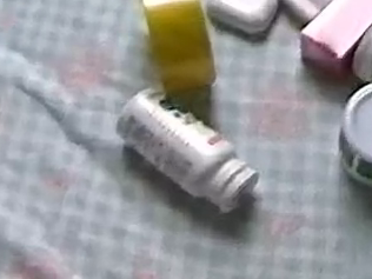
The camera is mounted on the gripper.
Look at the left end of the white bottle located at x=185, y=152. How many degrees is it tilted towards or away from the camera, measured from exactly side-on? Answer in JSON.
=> {"direction": "away", "degrees": 12}
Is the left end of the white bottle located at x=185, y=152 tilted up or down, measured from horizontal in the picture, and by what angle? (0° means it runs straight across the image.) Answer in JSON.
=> {"direction": "up", "degrees": 36}
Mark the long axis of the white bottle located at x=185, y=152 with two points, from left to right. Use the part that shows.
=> x=125, y=106 and x=246, y=195
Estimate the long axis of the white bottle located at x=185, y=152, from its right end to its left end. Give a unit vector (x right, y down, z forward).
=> (-0.78, -0.59, 0.22)
